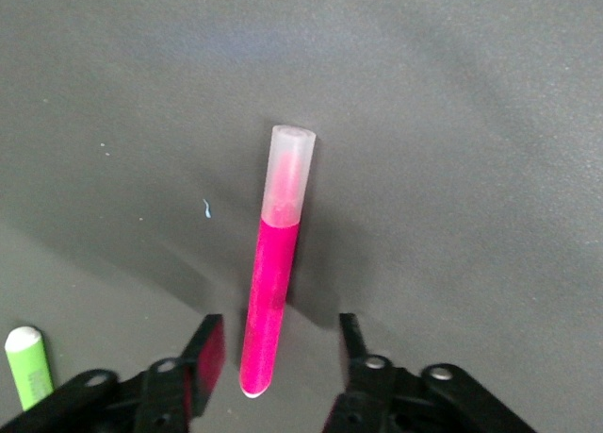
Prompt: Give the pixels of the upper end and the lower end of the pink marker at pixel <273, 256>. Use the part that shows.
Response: <294, 127> and <251, 397>

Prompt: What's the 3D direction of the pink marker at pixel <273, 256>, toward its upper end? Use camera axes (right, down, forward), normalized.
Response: (0.17, -0.91, -0.38)

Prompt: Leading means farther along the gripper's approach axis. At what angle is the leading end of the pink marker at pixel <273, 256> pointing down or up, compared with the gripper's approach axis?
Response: down by 73 degrees

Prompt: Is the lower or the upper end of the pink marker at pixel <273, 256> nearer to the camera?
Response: the upper end

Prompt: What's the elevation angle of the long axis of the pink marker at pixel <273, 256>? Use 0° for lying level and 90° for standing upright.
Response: 3 degrees

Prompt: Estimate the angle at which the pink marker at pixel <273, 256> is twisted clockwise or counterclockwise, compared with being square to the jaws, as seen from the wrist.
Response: clockwise by 11 degrees

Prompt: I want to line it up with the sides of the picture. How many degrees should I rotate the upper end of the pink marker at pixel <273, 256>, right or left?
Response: turn it left by 9 degrees

